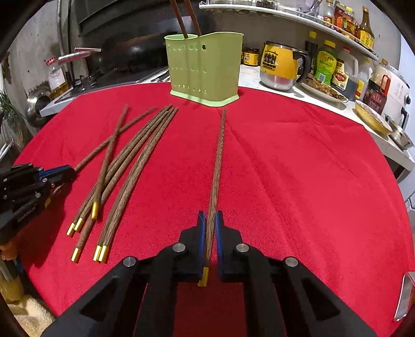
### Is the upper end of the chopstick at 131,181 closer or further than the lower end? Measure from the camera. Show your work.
Ends: upper 176,106; lower 100,261
Axis, lower to upper (right, down, forward): x=0.14, y=-0.73, z=0.66
Result: further

